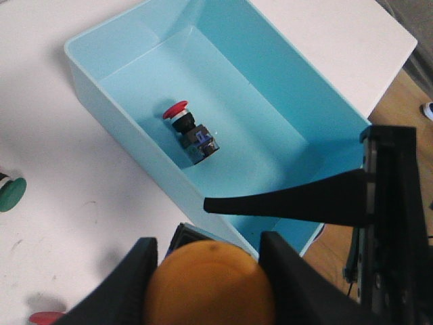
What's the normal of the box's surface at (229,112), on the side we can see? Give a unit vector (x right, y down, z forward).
[0.32, -0.25, -0.92]
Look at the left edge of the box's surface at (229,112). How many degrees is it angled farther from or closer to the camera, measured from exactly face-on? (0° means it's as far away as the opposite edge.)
22° closer
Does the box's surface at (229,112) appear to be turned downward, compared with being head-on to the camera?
No
